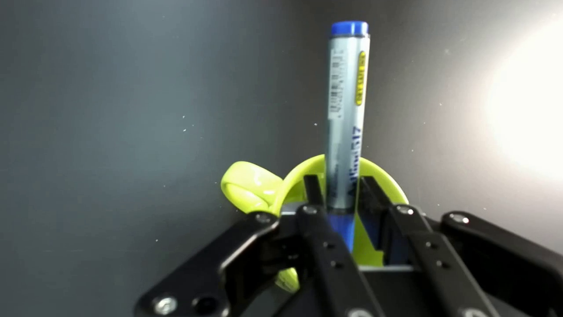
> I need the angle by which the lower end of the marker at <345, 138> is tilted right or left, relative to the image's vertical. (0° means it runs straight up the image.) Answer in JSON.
{"direction": "left", "degrees": 4}
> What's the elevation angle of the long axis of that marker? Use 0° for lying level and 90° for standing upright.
36 deg.
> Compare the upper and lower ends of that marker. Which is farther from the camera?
Lower.
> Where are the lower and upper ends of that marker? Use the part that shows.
<337, 249> and <353, 21>
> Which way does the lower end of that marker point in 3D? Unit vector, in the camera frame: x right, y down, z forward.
x=-0.01, y=0.96, z=0.29
